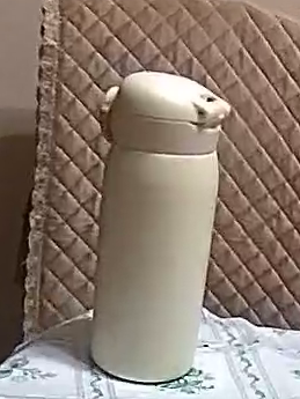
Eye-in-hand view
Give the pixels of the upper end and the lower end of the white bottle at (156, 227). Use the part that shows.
(172, 74) and (140, 381)

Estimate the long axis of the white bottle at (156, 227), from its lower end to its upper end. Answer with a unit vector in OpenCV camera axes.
x=0.10, y=-0.95, z=-0.28

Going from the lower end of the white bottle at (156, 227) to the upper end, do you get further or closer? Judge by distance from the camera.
closer

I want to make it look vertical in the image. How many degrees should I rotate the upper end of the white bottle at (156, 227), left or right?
turn it 6° left

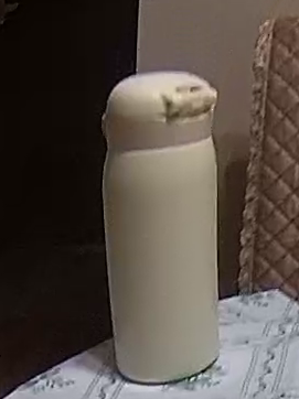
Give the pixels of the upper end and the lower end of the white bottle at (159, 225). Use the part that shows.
(166, 71) and (162, 382)

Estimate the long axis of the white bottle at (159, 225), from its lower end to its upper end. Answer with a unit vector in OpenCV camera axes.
x=-0.04, y=-0.97, z=-0.25

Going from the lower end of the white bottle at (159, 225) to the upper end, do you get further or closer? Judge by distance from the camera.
closer

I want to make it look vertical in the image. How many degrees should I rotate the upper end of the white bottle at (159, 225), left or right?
turn it 1° left

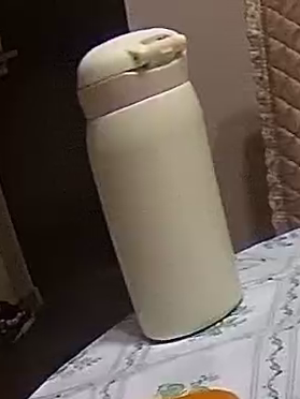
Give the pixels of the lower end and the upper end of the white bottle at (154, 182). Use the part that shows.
(194, 332) and (126, 33)

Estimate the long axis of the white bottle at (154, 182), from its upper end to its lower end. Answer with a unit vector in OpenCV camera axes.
x=0.30, y=0.93, z=0.21

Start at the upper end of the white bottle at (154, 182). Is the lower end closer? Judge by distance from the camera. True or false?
false

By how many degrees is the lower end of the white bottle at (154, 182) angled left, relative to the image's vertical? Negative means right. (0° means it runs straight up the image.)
-13

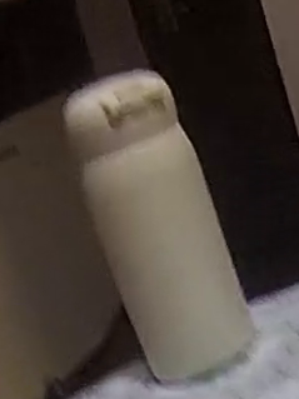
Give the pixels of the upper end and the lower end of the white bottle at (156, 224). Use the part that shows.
(108, 77) and (209, 372)

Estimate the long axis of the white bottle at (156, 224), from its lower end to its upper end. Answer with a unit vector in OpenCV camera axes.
x=-0.34, y=-0.93, z=-0.16

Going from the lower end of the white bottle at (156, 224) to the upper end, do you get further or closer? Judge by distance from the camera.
closer

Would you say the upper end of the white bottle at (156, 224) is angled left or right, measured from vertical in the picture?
left

